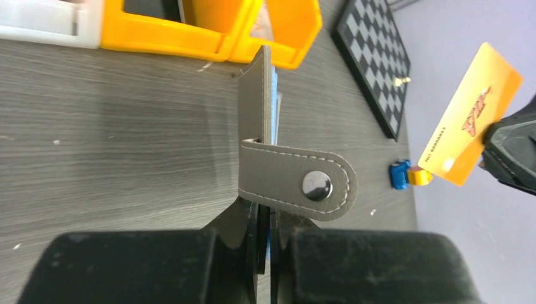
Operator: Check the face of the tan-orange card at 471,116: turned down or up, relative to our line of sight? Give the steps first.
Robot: Normal (right, down, forward): [0.29, 0.26, -0.92]
Result: down
